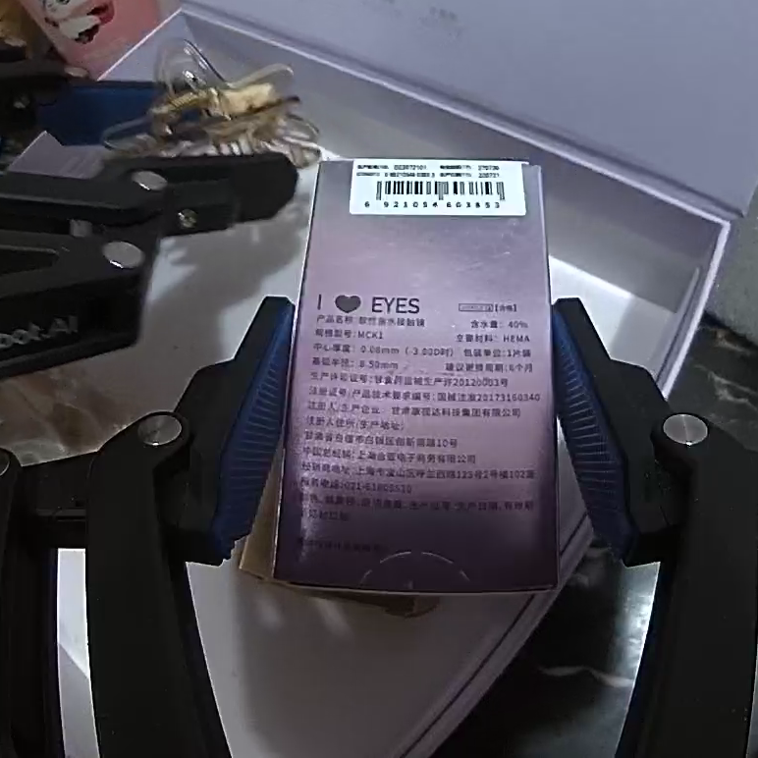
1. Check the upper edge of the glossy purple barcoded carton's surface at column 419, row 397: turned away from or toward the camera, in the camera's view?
away from the camera
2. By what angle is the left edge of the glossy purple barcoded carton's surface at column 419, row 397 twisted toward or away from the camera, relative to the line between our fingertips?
1° away from the camera
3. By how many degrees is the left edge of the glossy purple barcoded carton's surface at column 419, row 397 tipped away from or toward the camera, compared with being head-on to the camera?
1° away from the camera
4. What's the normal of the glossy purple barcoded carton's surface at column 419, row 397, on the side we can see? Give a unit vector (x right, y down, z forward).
x=-0.08, y=-0.24, z=-0.97
